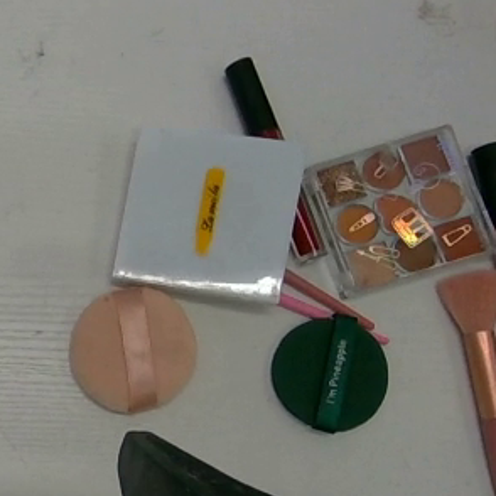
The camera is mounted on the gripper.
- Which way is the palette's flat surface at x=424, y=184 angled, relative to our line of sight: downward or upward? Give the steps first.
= Normal (right, down, forward): [0.33, -0.29, -0.90]
Result: up
